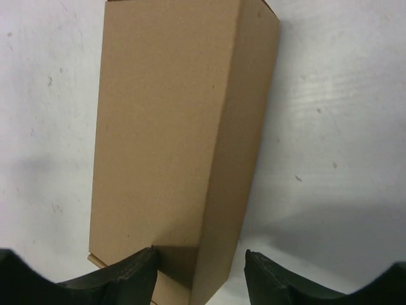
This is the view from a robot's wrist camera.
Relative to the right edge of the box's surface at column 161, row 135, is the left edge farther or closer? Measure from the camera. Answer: farther
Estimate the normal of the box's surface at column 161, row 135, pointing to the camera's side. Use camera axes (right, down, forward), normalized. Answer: x=-0.55, y=0.11, z=-0.83
